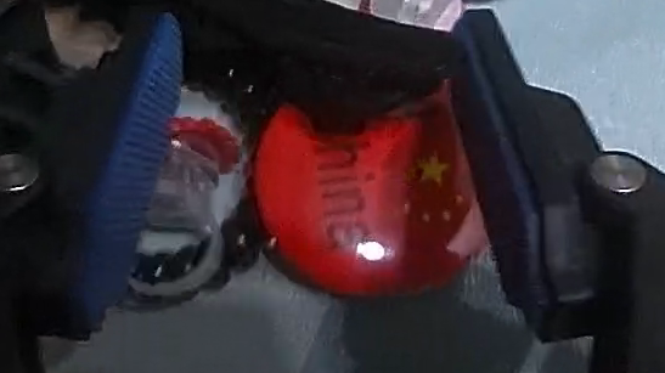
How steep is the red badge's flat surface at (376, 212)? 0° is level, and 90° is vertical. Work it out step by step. Normal (right, down, forward): [-0.14, -0.27, -0.95]
Up: [-0.14, -0.29, -0.95]
Result: 1°.
